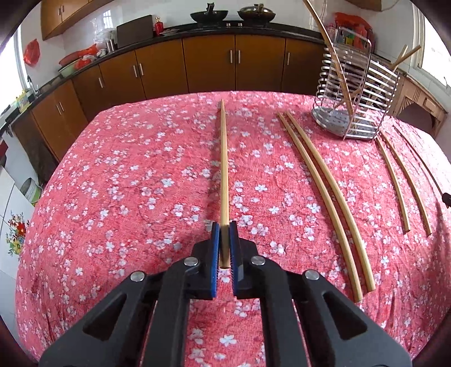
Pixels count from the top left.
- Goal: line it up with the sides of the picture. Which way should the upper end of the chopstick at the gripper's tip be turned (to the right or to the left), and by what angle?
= turn it to the right by 1°
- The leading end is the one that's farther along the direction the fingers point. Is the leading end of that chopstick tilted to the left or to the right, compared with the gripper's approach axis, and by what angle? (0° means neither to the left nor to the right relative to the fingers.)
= to the left by 1°
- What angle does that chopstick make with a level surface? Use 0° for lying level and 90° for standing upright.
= 2°
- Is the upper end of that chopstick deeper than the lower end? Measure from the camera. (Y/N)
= Y
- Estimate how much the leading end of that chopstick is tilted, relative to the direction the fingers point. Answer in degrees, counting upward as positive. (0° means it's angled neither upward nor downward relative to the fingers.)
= 34
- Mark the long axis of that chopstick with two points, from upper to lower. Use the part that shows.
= [223, 99] and [225, 268]
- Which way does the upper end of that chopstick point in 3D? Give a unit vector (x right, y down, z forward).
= x=-0.02, y=-0.75, z=0.66
